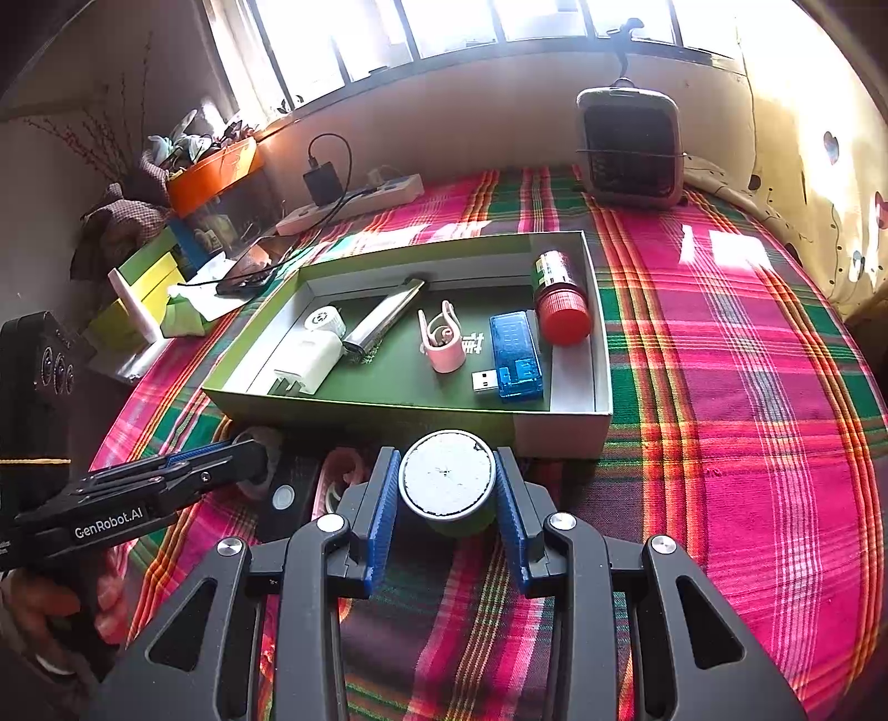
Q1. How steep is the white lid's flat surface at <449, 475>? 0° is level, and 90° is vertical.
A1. 8 degrees

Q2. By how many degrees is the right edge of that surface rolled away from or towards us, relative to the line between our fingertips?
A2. 7 degrees towards us

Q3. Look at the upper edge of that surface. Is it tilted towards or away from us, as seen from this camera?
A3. away from us

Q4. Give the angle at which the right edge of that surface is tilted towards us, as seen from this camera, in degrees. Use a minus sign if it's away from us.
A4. 6

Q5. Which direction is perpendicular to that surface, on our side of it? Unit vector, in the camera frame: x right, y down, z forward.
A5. (-0.11, -0.73, -0.67)

